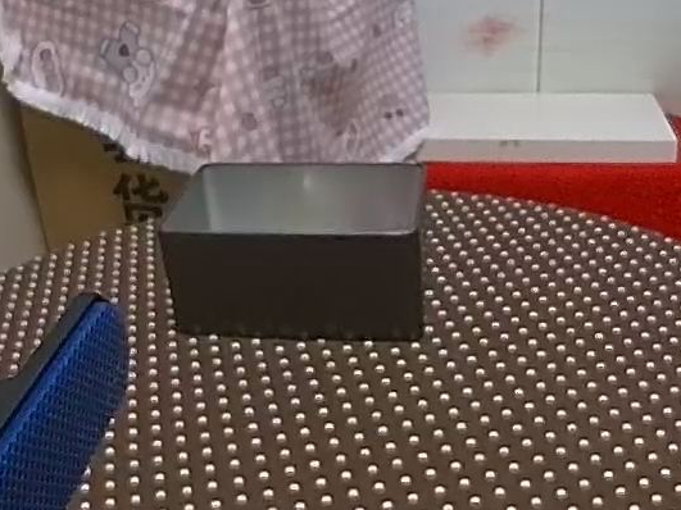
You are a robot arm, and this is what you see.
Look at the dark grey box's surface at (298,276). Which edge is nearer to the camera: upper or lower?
Upper
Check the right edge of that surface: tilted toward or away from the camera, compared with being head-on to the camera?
Toward
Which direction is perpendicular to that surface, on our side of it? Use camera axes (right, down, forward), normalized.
x=-0.13, y=0.48, z=-0.87
